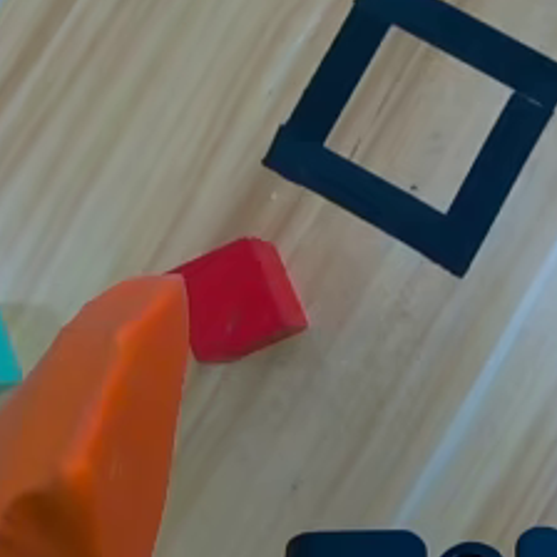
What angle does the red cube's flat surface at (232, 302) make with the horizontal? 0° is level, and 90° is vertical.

1°.

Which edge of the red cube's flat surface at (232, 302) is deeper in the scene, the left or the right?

The left edge.

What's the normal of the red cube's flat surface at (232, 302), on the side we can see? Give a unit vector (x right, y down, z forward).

x=-0.27, y=-0.04, z=-0.96

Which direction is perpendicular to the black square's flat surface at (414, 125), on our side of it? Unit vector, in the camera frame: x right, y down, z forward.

x=-0.26, y=-0.06, z=-0.96

